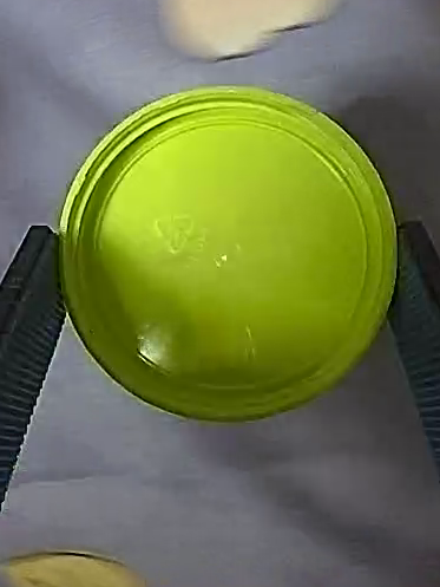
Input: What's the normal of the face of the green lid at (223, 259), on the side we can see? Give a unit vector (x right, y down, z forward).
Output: [-0.10, 0.02, -0.99]
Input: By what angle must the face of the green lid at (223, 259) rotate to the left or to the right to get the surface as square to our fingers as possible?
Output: Turn it 7 deg to the right
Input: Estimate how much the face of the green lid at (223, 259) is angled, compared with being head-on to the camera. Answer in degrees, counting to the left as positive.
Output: 6
